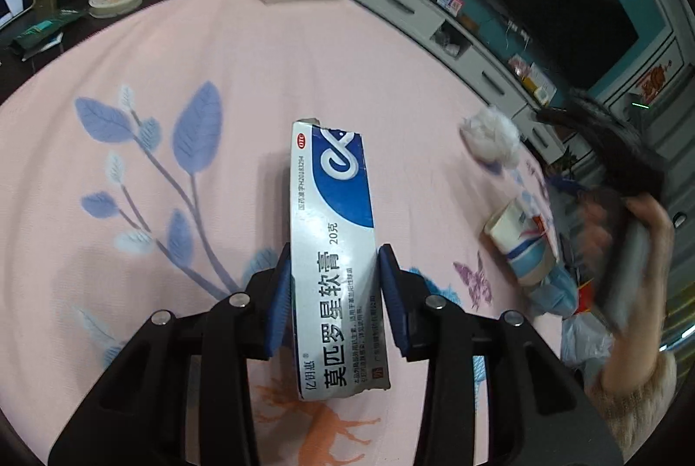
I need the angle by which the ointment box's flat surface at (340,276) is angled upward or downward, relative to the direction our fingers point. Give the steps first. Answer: Normal (right, down, forward): x=0.33, y=-0.28, z=-0.90
Fingers: x=-0.05, y=-0.43, z=0.90
Result: up by 42°
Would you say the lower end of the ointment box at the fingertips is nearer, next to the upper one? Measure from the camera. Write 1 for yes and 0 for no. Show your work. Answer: Ends: lower (347,398); upper (324,118)
Axis, upper to lower (right, down, forward): x=0.10, y=0.96, z=-0.26
Result: 1
